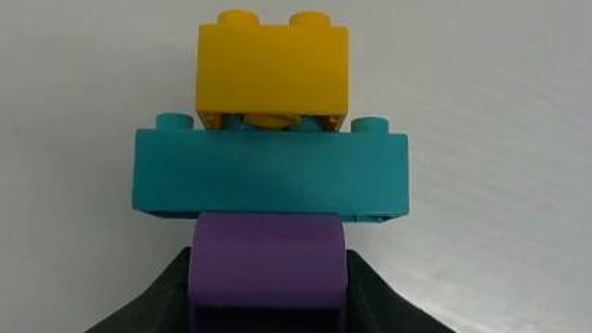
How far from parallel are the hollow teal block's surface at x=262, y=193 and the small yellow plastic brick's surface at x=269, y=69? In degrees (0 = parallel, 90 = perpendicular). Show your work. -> Normal (right, down, forward): (0.03, -0.11, -0.99)
Other normal: (0.05, 0.03, -1.00)
Result: 8°.
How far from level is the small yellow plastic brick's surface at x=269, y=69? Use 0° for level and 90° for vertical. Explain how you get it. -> Normal (right, down, forward): (0.05, 0.03, -1.00)
Up: (0.01, -0.13, -0.99)
Result: 9°.
